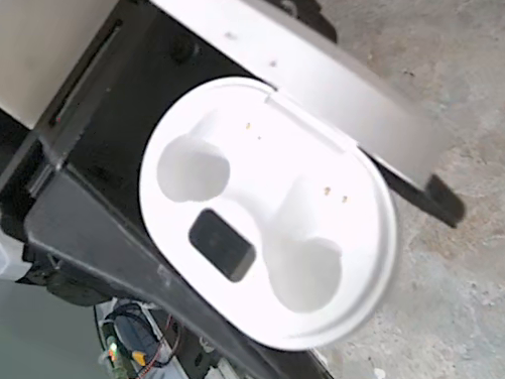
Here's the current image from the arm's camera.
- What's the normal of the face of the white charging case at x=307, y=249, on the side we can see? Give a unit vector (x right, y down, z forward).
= x=-0.41, y=-0.22, z=-0.89
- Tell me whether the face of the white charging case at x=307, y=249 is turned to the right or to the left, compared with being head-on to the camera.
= Left.
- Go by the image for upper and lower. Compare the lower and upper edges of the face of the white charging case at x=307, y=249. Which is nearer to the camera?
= Lower.
